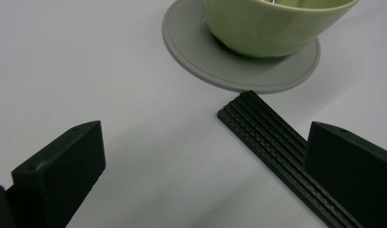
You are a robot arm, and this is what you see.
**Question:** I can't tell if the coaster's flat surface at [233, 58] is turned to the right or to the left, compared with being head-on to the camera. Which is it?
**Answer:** right

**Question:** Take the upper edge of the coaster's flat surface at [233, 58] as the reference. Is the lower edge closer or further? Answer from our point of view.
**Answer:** closer

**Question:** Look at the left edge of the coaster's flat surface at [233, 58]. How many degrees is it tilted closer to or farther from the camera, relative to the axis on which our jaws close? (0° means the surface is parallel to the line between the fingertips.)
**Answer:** 4° closer

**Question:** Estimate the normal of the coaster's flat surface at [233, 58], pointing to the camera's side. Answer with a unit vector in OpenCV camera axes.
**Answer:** (0.10, -0.51, -0.85)

